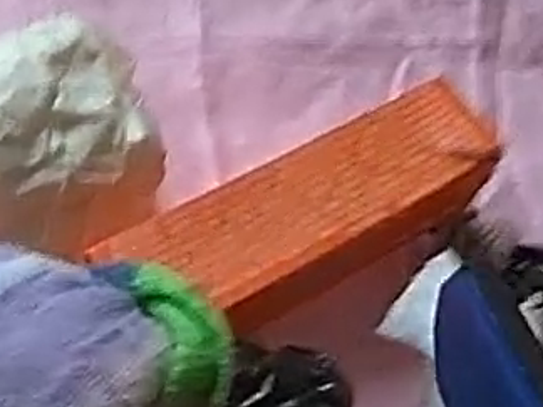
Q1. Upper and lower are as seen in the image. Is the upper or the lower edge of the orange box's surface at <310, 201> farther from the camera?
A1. upper

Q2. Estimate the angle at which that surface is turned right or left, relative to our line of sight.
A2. right by 16°

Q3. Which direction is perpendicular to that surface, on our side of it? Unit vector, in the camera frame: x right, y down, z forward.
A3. x=0.22, y=-0.43, z=-0.88

